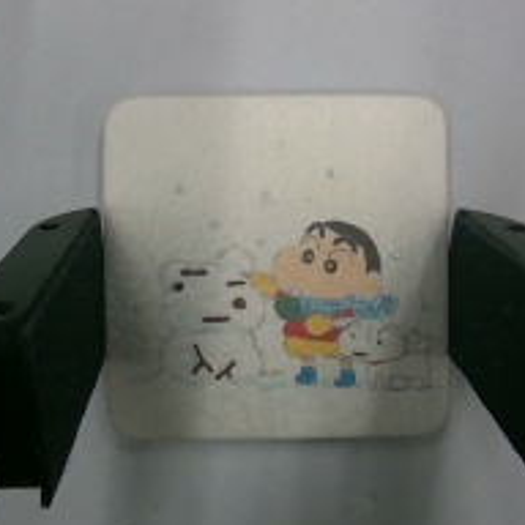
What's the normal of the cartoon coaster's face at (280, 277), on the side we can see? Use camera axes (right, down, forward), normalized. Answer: [0.05, 0.00, -1.00]
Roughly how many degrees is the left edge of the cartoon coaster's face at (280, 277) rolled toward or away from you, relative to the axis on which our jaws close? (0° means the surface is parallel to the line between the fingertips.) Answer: 0 degrees
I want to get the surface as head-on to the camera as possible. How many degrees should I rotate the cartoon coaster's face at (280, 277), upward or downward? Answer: turn it 1 degree up
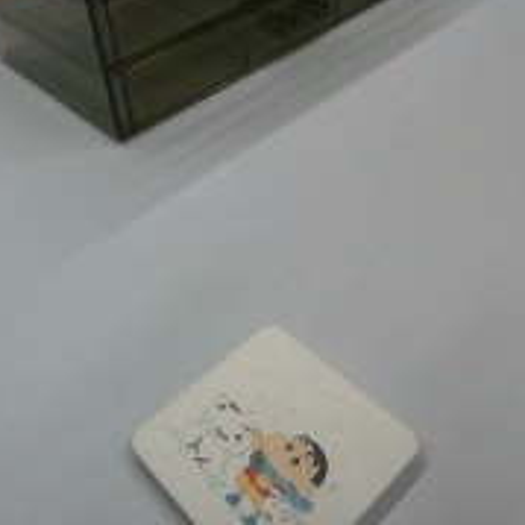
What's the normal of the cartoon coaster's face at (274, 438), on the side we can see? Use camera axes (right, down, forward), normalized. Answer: [-0.05, -0.69, -0.72]
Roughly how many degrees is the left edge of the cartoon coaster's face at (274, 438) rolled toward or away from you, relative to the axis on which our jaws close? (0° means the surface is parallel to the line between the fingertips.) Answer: 6 degrees away
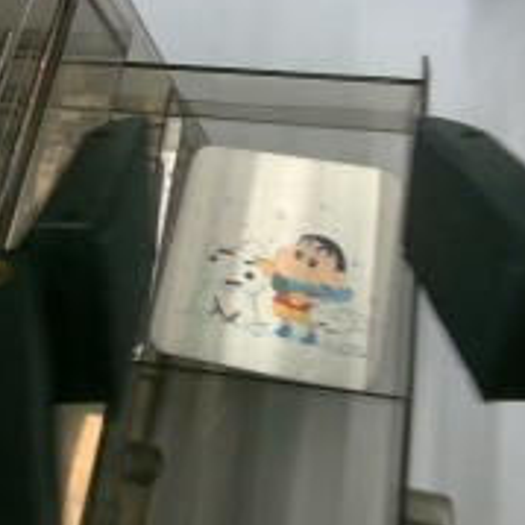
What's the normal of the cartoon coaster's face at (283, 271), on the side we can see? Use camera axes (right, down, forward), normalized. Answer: [-0.08, -0.24, -0.97]
